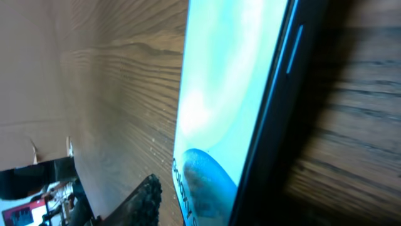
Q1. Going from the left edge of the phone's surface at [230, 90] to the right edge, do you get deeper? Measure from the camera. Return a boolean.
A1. false

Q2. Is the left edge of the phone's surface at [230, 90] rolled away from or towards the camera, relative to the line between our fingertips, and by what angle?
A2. 59 degrees away

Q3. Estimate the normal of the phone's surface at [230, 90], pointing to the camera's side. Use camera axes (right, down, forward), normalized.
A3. [-0.85, 0.06, -0.52]

